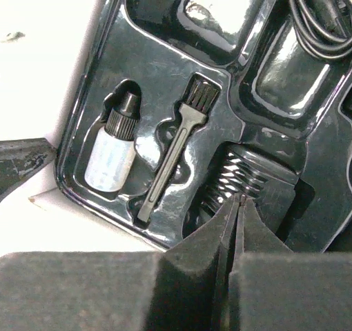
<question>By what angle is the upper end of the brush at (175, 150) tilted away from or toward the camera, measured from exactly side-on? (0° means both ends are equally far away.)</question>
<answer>23 degrees toward the camera</answer>
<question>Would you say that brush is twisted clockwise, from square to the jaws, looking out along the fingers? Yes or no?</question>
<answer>yes</answer>
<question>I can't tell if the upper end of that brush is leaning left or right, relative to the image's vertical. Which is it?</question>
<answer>right</answer>
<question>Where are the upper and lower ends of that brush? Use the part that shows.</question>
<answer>(208, 82) and (142, 220)</answer>
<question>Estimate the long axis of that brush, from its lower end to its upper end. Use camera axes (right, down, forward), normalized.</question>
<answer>[0.39, -0.83, -0.40]</answer>
